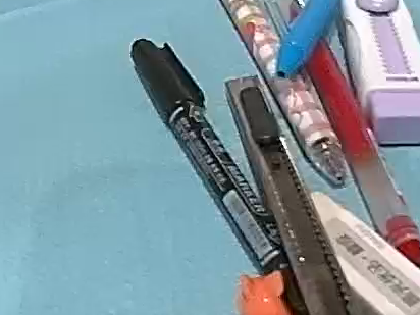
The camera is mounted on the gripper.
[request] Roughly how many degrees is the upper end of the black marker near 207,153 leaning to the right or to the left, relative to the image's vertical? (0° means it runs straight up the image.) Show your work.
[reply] Ends: upper 142,37; lower 274,270
Result: 30 deg left.
